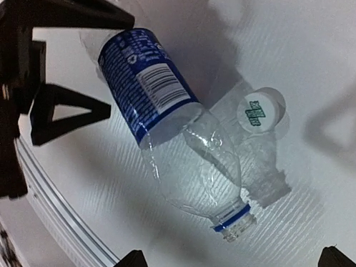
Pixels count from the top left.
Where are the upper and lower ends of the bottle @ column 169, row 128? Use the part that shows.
column 108, row 16 and column 238, row 237

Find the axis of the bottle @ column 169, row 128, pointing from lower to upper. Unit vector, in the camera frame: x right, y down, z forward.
(-0.51, -0.85, 0.15)

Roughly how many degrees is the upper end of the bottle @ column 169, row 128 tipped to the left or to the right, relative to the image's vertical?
Left by 31 degrees

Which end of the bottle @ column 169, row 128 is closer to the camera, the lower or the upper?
Lower

